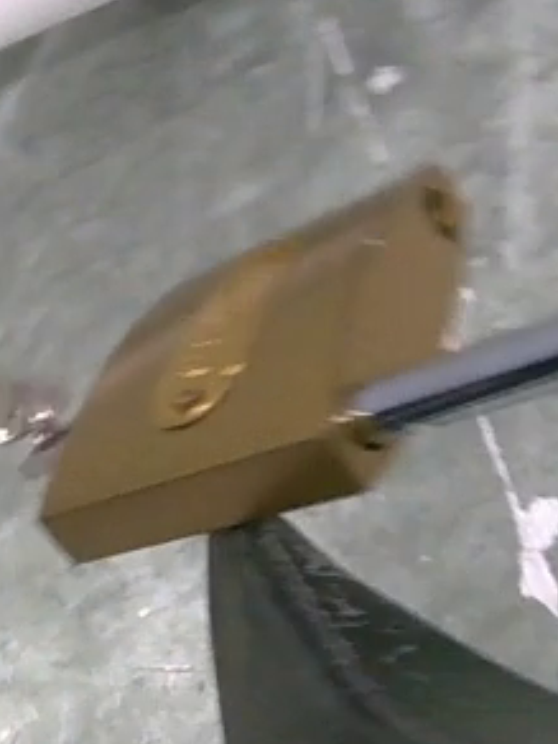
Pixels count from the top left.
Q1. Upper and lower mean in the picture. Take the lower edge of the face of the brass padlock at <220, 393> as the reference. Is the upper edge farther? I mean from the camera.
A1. yes

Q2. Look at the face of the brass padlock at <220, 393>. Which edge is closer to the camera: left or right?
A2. right

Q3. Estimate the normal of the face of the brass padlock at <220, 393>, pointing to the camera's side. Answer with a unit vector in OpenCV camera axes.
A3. (-0.52, -0.67, -0.53)

